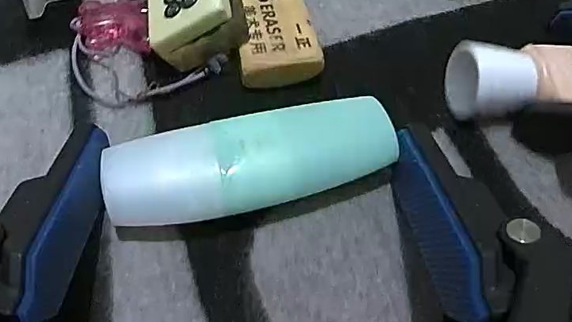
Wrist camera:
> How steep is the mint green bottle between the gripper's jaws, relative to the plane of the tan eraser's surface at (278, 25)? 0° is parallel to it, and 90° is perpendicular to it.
1°
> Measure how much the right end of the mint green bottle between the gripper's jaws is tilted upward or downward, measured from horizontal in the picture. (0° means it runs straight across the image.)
13° upward
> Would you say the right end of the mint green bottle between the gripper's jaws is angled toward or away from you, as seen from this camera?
away from me
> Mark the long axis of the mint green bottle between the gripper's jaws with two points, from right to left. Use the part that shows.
(394, 124) and (101, 191)
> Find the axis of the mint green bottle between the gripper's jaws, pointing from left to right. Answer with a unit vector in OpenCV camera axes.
(0.95, -0.23, 0.22)
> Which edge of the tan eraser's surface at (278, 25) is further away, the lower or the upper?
the upper edge
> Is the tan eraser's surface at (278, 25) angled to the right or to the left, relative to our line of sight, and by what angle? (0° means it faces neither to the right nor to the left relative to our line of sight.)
6° to the right
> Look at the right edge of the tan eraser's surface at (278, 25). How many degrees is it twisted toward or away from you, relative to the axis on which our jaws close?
2° away from me
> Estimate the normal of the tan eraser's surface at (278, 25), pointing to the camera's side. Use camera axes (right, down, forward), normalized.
(0.10, -0.48, -0.87)
